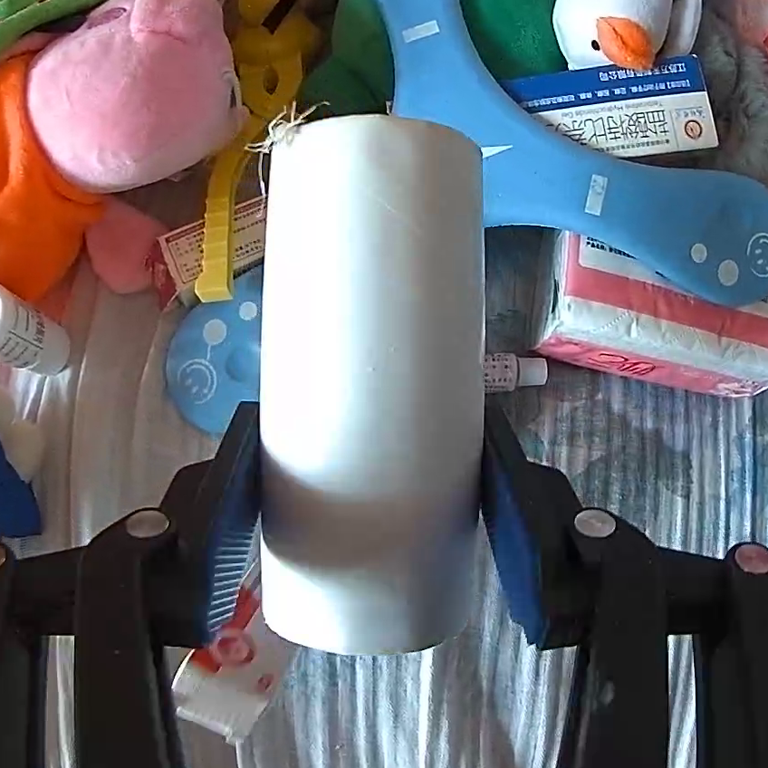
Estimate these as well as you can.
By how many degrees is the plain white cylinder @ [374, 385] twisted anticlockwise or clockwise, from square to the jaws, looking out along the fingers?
anticlockwise by 1 deg

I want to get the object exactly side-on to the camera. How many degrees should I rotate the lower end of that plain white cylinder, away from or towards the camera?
turn it towards the camera by 7 deg

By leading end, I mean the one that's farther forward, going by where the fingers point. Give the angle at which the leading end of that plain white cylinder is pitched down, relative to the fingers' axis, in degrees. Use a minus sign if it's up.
-69

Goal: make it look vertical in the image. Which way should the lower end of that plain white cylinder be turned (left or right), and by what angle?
turn it left by 1 deg

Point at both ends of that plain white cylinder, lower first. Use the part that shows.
[376, 653] and [371, 115]

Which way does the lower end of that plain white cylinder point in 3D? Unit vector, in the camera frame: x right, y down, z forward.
(0.01, 1.00, 0.10)

